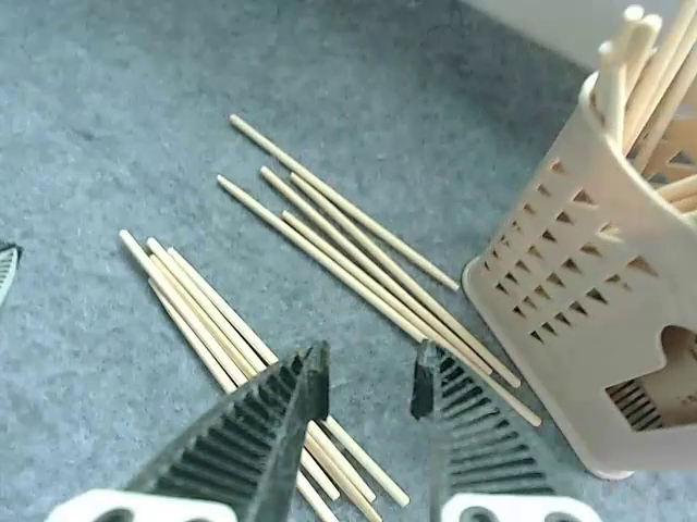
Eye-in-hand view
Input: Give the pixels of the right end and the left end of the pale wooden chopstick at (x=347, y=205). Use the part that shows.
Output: (x=457, y=289) and (x=230, y=117)
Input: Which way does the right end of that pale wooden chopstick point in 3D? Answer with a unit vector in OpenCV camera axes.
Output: x=0.76, y=0.60, z=-0.22
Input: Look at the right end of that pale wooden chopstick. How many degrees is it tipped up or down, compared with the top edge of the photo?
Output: Down by 37 degrees
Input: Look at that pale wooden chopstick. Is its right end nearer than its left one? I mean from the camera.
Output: Yes
